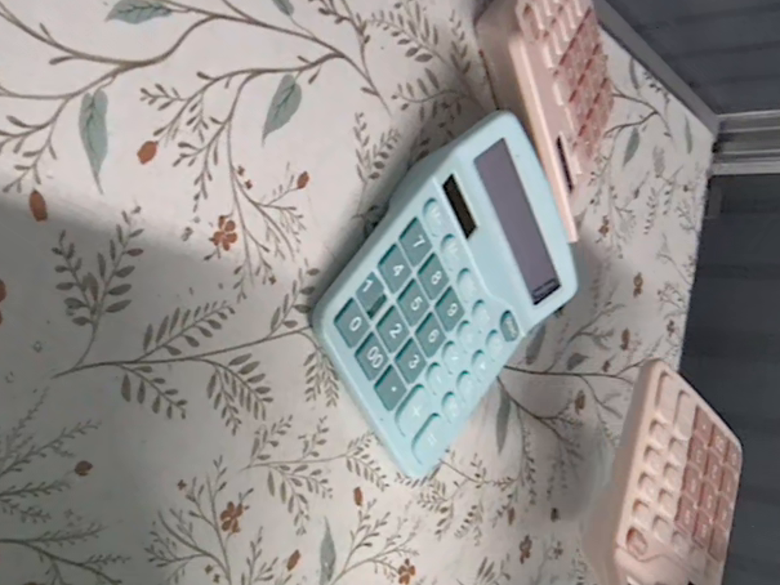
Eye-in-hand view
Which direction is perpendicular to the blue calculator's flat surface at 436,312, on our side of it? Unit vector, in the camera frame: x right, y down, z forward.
x=0.69, y=0.15, z=-0.70
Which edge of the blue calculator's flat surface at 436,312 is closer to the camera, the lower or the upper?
Upper.
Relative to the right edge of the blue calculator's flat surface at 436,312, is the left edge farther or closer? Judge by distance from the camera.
Closer.
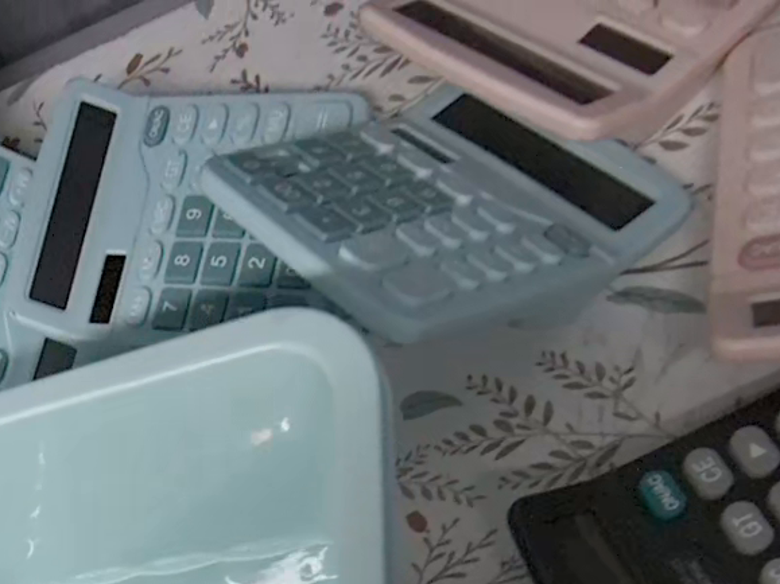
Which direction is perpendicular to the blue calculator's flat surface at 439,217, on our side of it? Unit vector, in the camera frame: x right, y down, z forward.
x=0.31, y=-0.85, z=-0.43
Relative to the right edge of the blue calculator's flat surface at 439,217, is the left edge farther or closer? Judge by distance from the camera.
Closer.
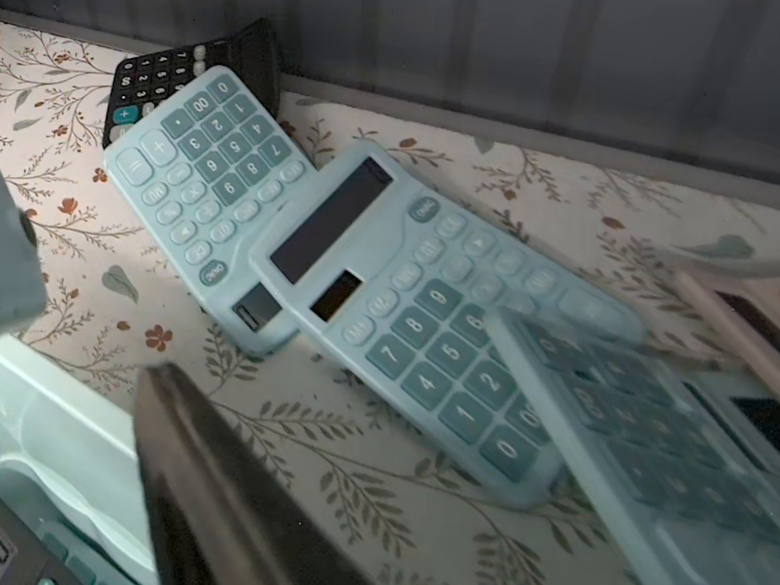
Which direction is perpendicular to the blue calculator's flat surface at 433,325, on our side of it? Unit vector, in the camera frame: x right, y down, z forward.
x=0.26, y=-0.45, z=-0.85
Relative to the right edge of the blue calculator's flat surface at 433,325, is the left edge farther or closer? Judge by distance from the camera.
Closer.
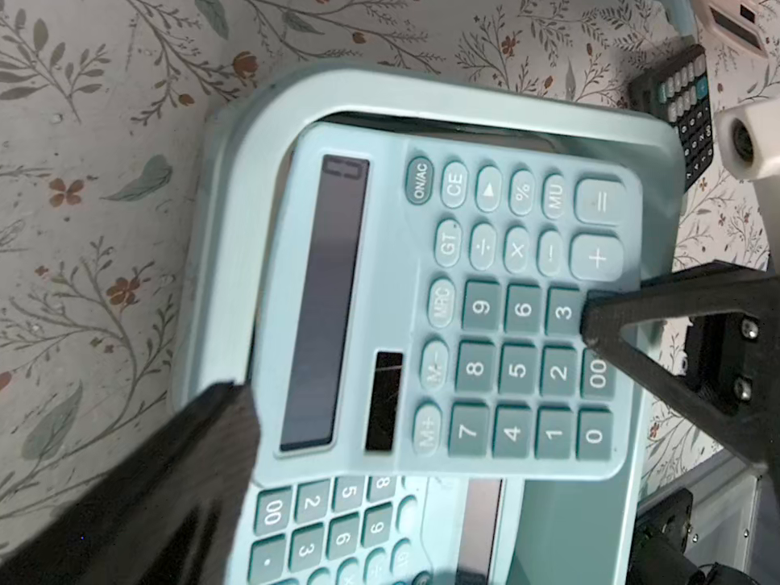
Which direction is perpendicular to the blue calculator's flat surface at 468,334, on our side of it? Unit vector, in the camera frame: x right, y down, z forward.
x=0.12, y=0.28, z=-0.95
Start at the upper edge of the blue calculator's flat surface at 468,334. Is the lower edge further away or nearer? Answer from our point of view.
Further away.
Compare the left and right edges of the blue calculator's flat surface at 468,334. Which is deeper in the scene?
Right.
